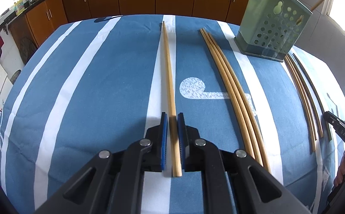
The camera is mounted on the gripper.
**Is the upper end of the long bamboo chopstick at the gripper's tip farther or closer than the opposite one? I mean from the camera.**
farther

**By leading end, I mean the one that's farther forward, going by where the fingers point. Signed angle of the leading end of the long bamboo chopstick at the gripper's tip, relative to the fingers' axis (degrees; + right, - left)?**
-5

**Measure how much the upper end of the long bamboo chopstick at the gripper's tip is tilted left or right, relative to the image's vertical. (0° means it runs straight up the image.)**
left by 5 degrees

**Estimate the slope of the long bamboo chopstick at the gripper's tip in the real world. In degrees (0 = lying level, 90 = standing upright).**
2 degrees

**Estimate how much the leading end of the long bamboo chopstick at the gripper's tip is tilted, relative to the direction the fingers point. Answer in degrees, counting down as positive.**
-35

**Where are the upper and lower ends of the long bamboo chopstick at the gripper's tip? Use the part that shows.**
(164, 21) and (178, 176)

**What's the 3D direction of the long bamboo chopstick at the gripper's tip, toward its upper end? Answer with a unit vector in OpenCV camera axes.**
(-0.08, -0.86, 0.50)

